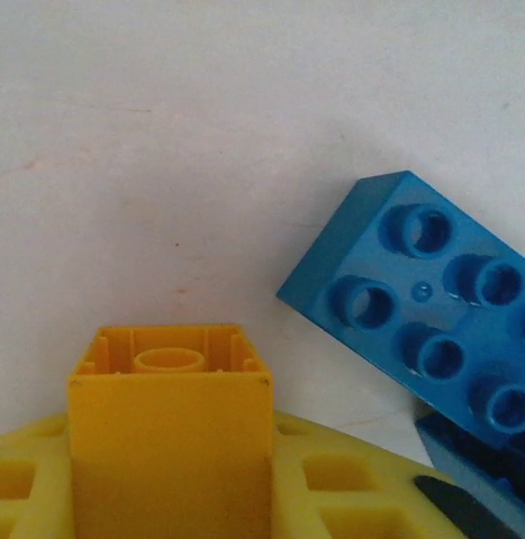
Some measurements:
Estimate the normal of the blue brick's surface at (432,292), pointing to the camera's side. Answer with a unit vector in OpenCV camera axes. (0.22, 0.12, -0.97)
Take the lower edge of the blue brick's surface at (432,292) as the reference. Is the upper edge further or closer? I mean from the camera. Closer.
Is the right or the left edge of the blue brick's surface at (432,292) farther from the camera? Right.
